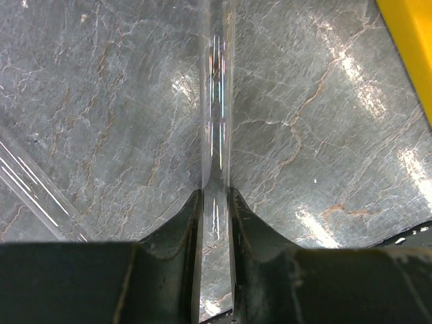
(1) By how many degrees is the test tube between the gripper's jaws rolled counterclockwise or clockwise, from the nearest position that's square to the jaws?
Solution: Clockwise by 2°
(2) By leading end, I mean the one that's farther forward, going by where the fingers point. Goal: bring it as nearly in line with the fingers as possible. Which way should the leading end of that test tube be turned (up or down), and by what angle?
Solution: Turn it down by 68°
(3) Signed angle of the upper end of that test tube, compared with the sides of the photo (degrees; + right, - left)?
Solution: 1
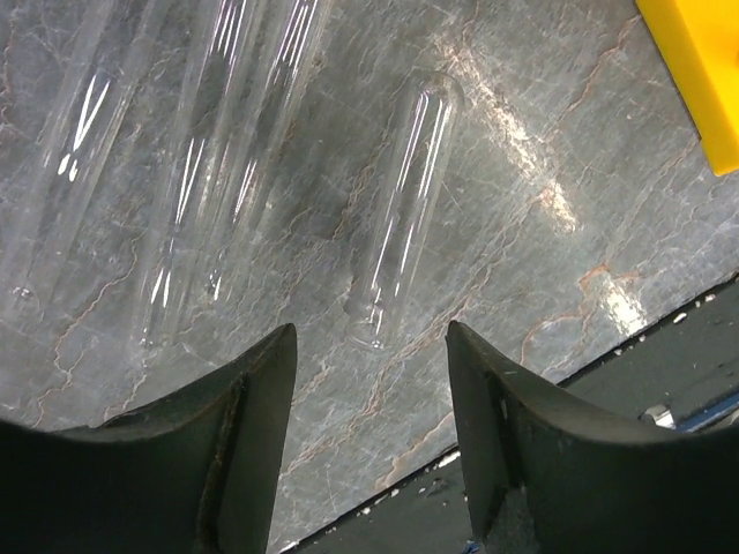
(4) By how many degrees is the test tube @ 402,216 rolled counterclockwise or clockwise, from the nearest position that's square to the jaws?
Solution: Clockwise by 15°
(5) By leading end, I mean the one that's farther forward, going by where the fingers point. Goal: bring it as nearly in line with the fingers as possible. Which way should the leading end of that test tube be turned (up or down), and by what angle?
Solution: Turn it down by 62°
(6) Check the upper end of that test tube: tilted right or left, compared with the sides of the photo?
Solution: Right
